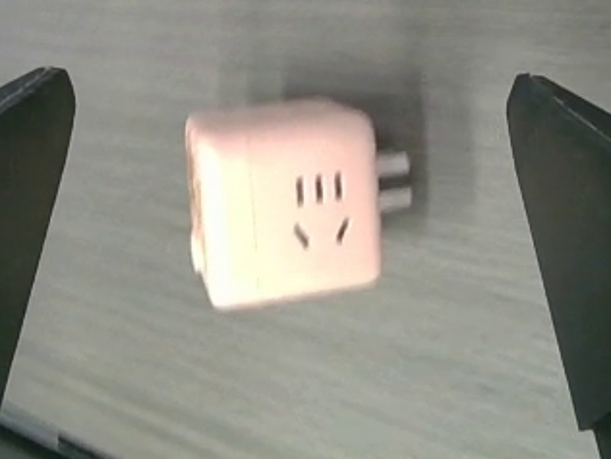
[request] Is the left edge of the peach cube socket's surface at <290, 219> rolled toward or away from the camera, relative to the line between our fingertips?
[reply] toward
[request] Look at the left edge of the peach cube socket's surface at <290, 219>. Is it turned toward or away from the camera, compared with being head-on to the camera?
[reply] toward
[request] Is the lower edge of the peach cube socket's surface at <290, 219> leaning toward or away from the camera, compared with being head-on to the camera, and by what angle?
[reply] away by 16 degrees
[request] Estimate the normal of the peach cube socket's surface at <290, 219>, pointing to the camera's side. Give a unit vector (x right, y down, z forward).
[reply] x=0.26, y=0.29, z=-0.92
